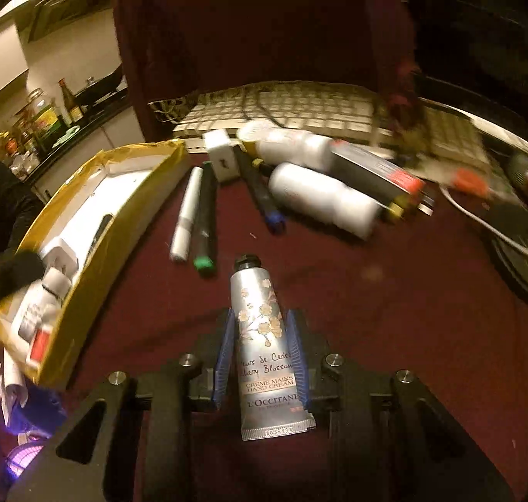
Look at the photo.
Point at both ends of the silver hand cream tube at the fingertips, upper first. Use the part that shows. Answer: (246, 254) and (277, 438)
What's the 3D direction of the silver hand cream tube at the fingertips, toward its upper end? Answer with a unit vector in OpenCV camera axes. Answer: x=-0.16, y=-0.71, z=0.69
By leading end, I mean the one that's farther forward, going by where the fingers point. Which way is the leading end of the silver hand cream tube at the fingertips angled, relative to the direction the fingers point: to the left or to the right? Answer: Left.
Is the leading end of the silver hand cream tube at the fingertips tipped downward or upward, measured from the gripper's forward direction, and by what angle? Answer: Up by 31 degrees.
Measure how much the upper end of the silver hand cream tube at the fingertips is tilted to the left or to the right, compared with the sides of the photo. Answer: Left by 10 degrees.
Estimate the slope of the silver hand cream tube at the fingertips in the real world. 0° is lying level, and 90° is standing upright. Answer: 5 degrees.
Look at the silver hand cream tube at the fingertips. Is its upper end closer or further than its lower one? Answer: Further.
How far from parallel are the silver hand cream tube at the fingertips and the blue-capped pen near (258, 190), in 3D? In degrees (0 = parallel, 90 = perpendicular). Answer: 10 degrees.
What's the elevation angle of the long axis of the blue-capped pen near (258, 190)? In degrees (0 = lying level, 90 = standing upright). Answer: 2 degrees.
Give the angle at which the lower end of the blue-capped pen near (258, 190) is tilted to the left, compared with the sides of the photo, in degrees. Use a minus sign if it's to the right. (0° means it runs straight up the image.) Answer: -27
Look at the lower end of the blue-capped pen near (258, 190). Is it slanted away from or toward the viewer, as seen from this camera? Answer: Toward.
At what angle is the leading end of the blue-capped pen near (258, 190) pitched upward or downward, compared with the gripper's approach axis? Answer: Up by 36 degrees.
